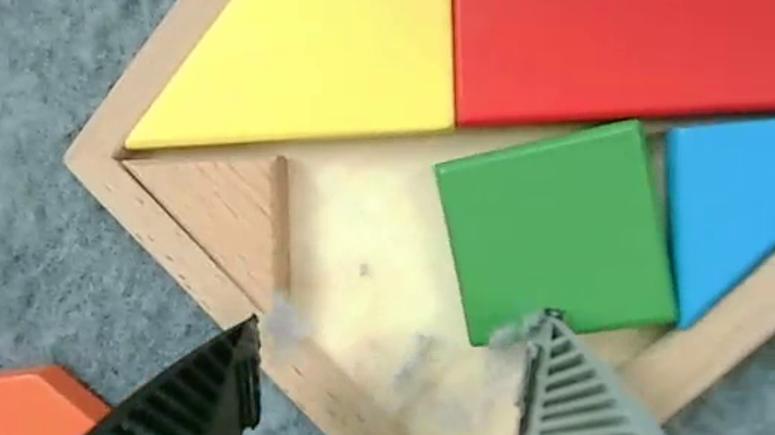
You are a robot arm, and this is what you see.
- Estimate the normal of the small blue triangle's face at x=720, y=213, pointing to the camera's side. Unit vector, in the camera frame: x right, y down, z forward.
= (-0.16, 0.08, -0.98)
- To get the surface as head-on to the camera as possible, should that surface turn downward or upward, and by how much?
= Turn it 5 degrees upward
